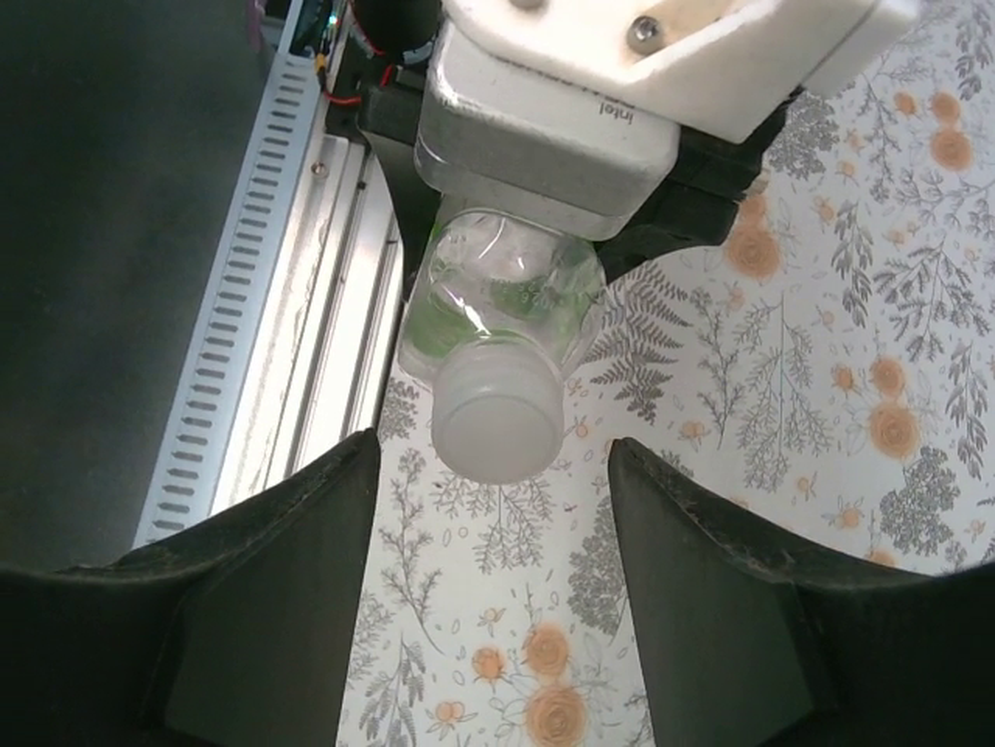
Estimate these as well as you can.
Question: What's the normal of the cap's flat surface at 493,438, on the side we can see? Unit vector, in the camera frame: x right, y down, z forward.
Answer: (0.04, 0.57, -0.82)

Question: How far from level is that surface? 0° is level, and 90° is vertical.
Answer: 47°

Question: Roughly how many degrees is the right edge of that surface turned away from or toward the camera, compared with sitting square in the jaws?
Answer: 3° away

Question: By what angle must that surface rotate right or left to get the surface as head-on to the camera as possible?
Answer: turn it 3° left

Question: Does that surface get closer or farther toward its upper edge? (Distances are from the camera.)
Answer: closer

